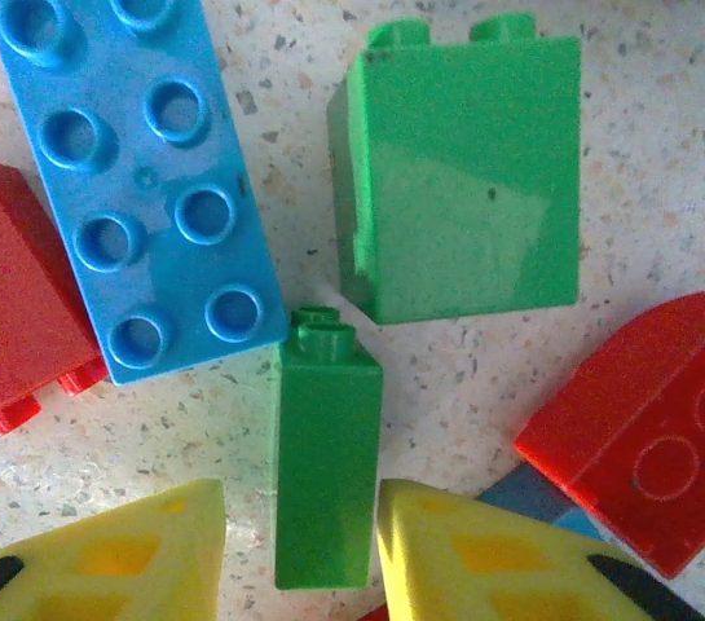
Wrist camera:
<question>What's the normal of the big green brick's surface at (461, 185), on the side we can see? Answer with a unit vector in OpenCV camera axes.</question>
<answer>[0.20, 0.15, -0.97]</answer>
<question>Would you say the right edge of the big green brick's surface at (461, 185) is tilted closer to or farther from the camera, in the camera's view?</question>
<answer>farther</answer>
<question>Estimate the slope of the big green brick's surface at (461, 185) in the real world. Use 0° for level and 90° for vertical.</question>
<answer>2 degrees</answer>
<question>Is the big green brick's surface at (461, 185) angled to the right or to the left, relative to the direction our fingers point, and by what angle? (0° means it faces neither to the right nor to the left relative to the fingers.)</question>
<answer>6 degrees right</answer>
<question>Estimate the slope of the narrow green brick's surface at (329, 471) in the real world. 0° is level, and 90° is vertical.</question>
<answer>2 degrees</answer>
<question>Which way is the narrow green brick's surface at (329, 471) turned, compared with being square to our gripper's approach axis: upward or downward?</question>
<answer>up</answer>
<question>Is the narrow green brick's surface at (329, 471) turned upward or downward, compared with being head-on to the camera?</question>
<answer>down</answer>
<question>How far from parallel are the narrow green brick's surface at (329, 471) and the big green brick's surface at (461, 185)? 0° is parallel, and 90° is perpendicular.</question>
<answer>3 degrees</answer>
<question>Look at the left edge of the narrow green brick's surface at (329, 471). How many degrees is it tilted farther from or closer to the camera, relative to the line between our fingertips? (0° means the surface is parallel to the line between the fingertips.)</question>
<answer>7 degrees closer</answer>
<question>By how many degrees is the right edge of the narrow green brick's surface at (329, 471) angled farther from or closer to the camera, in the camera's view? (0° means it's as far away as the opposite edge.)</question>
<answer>11 degrees farther</answer>
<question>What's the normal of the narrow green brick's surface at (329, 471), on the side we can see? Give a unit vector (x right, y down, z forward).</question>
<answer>[0.22, 0.19, -0.96]</answer>
